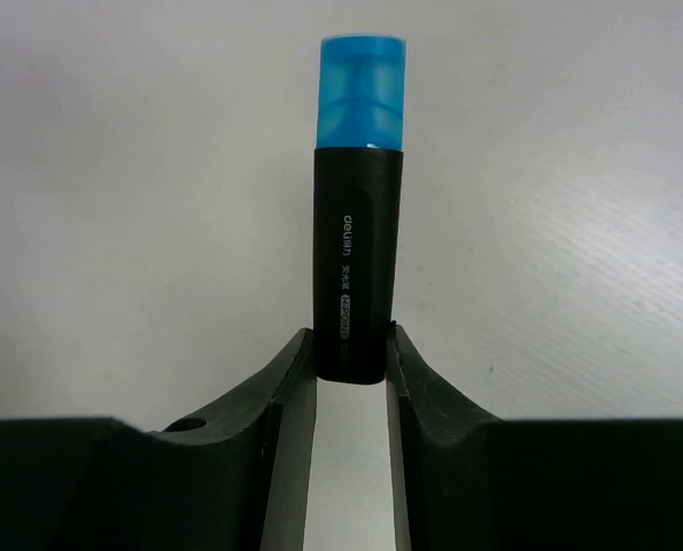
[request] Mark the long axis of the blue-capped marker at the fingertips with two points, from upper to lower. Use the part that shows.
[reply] x=364, y=35 and x=348, y=382
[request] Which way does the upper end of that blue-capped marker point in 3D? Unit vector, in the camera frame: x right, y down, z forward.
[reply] x=0.04, y=-0.99, z=-0.13
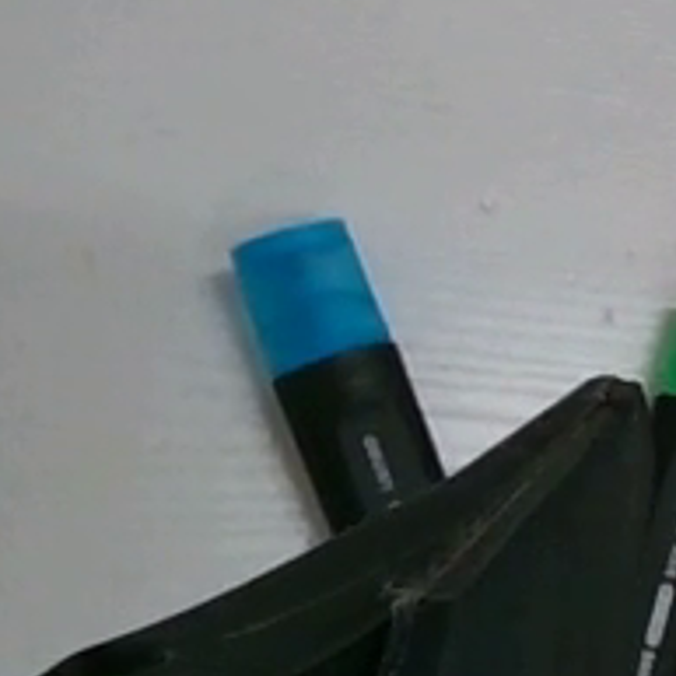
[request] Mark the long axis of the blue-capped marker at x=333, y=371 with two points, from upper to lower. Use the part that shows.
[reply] x=275, y=230 and x=391, y=510
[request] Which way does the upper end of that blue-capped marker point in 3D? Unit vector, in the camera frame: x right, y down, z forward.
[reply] x=-0.36, y=-0.90, z=0.24
